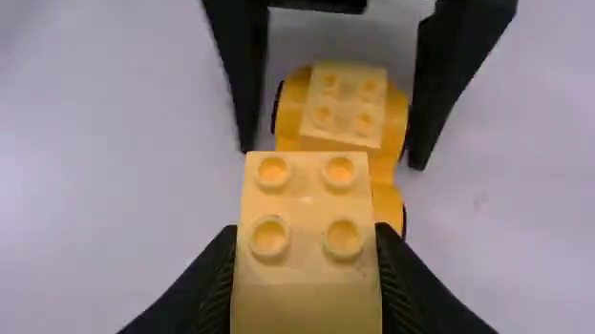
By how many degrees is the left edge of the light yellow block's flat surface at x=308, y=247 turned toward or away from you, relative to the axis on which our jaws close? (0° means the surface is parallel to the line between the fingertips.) 0 degrees.
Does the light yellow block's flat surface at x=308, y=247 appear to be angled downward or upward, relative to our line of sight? Up.
